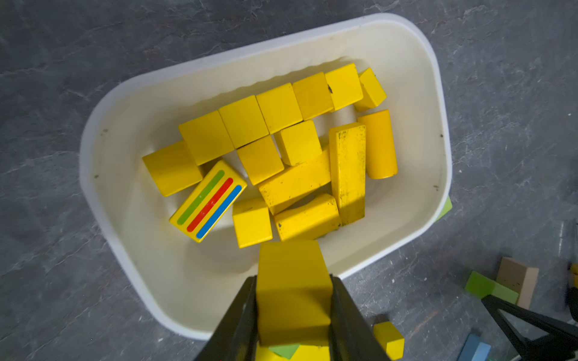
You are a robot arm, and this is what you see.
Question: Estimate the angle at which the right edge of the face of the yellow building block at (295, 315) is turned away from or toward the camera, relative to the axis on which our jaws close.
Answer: away from the camera by 6 degrees

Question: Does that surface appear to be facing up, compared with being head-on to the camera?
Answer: no

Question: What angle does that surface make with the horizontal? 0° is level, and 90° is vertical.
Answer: 10 degrees

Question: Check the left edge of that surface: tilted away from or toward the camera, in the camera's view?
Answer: toward the camera

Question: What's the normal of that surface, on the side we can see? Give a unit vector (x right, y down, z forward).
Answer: (0.09, 0.10, -0.99)

